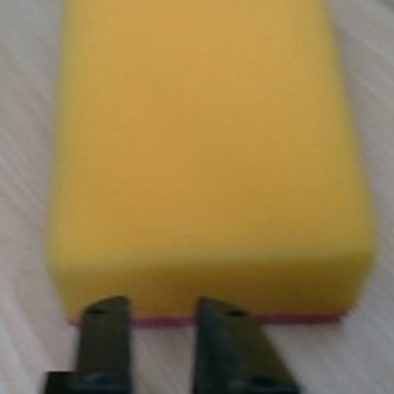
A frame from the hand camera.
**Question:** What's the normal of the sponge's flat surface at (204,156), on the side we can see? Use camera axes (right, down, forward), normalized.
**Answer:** x=0.00, y=-0.56, z=-0.83

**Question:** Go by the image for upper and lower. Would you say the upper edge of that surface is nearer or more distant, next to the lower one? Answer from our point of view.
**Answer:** more distant

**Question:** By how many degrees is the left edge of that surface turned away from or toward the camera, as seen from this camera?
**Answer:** 1° toward

